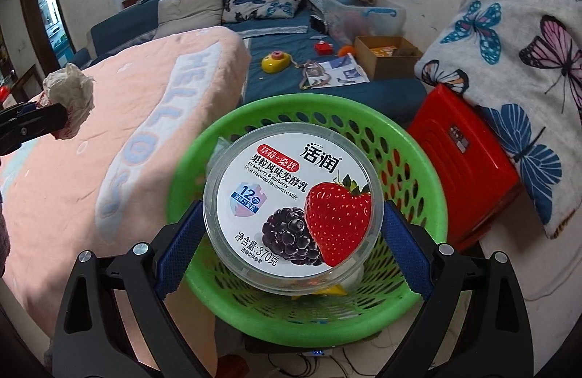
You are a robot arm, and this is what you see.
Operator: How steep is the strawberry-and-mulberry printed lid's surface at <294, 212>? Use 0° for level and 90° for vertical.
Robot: 9°
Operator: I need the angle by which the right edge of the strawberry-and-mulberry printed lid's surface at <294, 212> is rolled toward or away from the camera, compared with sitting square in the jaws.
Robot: 0°
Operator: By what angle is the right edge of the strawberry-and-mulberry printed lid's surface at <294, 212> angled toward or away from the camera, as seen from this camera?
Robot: 0°
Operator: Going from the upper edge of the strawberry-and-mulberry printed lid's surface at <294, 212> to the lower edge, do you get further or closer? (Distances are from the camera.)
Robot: closer
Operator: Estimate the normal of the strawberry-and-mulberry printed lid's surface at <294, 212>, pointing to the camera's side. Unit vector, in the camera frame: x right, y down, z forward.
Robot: [-0.01, -0.38, -0.93]
